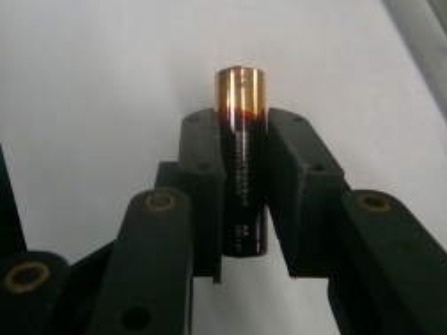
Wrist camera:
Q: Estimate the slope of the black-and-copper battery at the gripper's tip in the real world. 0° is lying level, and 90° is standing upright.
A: 1°
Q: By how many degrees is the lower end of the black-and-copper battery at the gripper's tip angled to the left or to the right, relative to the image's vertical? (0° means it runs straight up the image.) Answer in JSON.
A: {"direction": "right", "degrees": 2}
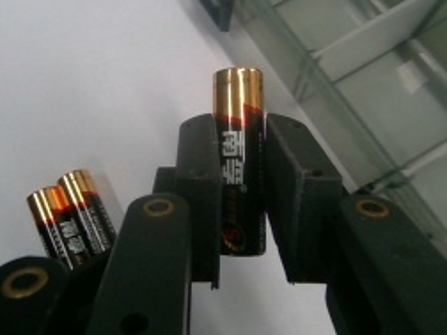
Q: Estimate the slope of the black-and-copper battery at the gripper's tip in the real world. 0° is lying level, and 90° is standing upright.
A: 15°
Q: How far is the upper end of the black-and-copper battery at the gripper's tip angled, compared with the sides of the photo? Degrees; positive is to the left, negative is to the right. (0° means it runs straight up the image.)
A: 2
